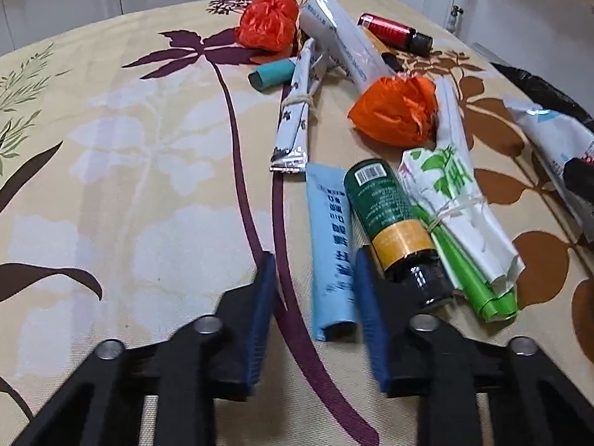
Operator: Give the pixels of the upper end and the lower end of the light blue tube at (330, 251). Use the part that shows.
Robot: (326, 162) and (334, 340)
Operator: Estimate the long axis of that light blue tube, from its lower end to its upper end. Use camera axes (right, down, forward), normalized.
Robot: (0.02, -0.81, 0.58)
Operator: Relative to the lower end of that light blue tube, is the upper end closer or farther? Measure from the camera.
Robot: farther
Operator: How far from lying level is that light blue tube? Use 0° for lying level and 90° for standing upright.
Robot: 1 deg
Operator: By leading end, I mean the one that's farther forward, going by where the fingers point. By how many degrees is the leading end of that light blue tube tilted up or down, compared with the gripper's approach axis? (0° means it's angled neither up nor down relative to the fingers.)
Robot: 31 deg up
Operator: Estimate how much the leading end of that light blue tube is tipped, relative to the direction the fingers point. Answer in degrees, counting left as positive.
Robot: 0
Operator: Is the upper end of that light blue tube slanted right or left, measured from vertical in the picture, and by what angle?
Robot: 2 deg left
